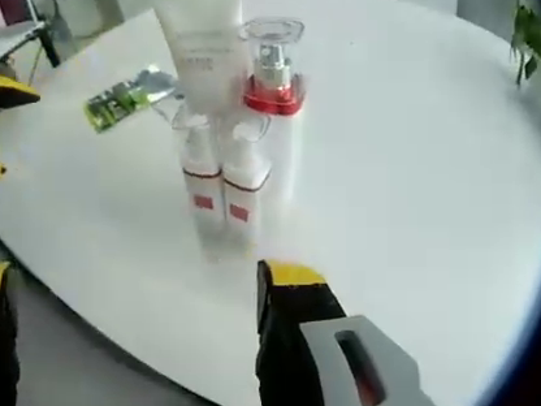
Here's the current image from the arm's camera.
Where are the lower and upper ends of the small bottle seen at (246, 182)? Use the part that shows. (244, 245) and (243, 119)
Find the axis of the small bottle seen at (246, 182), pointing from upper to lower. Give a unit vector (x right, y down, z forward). (-0.06, 0.68, 0.73)
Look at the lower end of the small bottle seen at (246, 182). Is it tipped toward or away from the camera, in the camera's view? Away
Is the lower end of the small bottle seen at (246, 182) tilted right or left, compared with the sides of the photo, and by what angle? 0°
